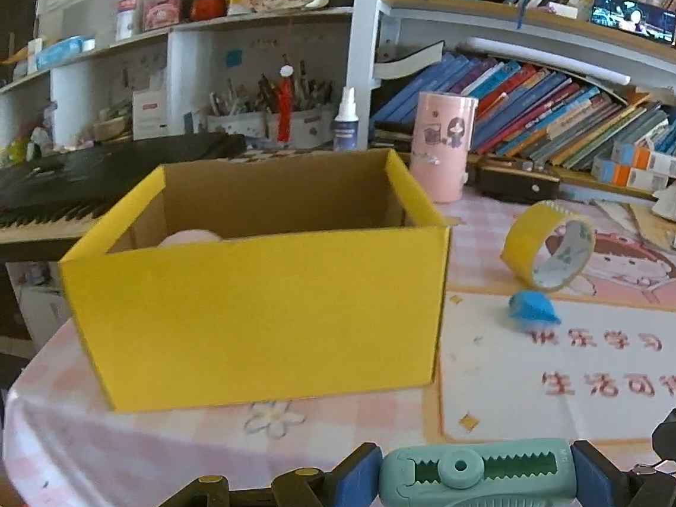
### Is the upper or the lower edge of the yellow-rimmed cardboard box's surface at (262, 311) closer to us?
The upper edge

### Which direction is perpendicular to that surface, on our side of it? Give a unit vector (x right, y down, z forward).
x=0.06, y=0.44, z=-0.90

